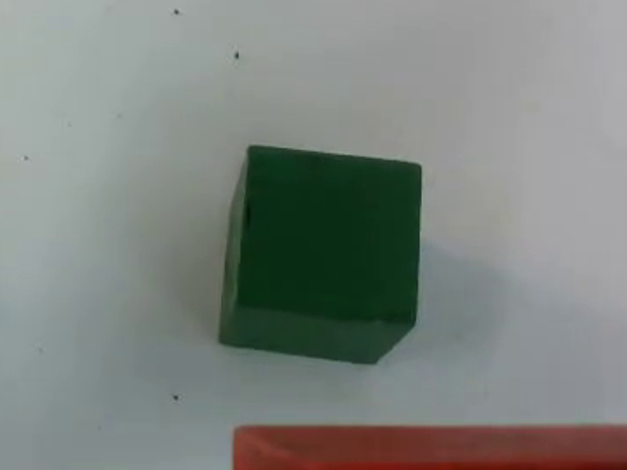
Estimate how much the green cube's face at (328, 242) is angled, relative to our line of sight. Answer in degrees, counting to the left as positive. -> -12
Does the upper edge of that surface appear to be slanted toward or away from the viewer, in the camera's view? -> away from the viewer
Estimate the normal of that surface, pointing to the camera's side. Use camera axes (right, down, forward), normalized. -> (0.19, -0.33, -0.93)
